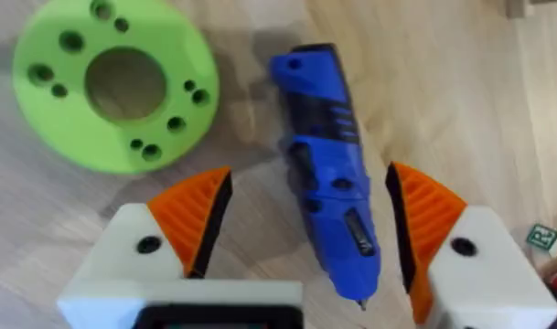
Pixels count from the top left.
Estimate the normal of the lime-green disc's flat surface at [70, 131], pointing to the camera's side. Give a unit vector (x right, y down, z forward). (0.40, 0.34, -0.85)
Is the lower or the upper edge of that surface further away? Lower.
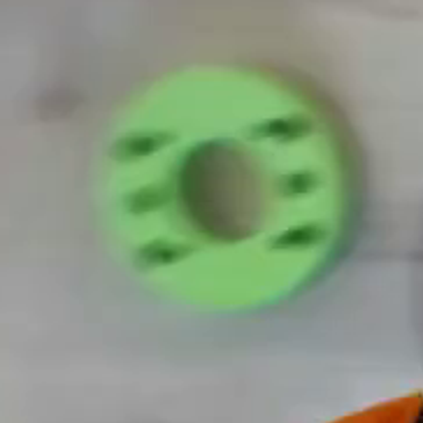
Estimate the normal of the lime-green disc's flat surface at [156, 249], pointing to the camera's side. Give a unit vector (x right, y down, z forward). (-0.39, 0.10, -0.91)
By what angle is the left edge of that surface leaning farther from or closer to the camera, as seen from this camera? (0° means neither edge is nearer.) Farther by 26 degrees.
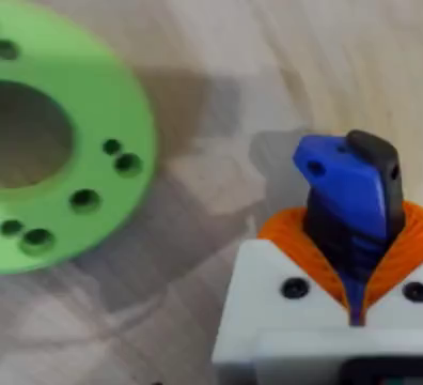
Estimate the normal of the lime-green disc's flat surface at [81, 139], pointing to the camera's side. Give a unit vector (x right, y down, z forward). (0.39, 0.20, -0.90)
